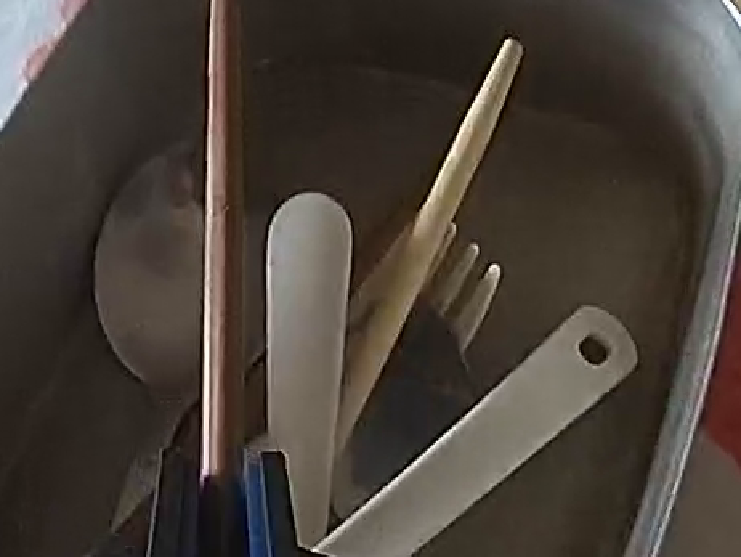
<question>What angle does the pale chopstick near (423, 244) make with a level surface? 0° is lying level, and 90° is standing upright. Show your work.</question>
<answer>Ends: upper (515, 40); lower (325, 446)
Axis, lower to upper (right, down, forward): x=0.43, y=-0.87, z=0.23
Up: x=-0.07, y=-0.47, z=-0.88
Result: 10°.</answer>
